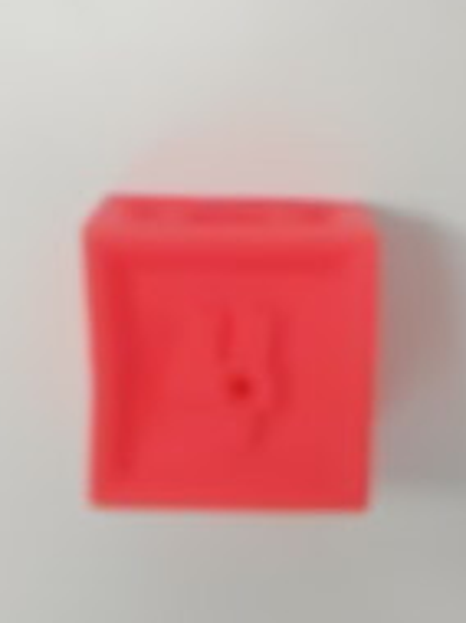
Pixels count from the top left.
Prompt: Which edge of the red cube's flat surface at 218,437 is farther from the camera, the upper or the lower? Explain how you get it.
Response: Normal (right, down, forward): [0.04, 0.09, -1.00]
Result: lower

